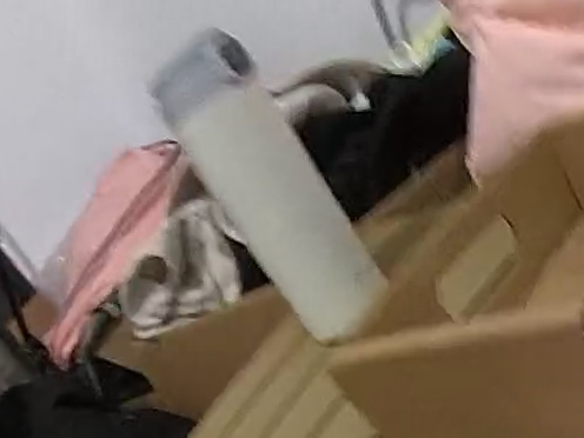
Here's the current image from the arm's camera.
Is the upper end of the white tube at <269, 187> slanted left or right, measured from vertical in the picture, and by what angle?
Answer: Left by 34 degrees.
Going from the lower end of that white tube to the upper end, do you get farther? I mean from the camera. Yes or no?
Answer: No.
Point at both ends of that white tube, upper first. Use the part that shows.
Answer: <180, 51> and <365, 325>
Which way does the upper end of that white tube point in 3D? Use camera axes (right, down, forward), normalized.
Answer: x=-0.57, y=-0.80, z=-0.19
